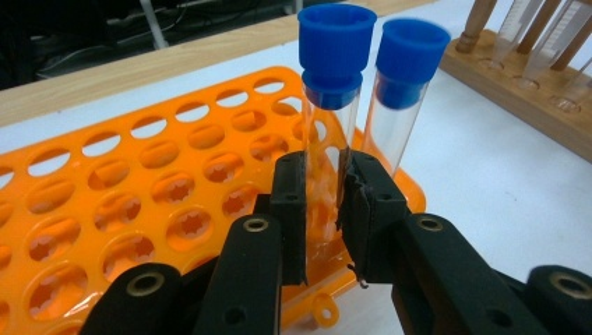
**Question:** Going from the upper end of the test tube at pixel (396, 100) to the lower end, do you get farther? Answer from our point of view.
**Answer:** Yes

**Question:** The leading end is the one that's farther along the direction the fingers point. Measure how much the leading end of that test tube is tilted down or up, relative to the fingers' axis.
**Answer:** 54 degrees down

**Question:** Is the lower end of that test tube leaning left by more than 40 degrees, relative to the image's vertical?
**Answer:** No

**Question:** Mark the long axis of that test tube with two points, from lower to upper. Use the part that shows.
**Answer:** (375, 170) and (420, 20)

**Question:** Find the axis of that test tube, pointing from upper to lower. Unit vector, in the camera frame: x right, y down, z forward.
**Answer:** x=0.03, y=0.60, z=0.80

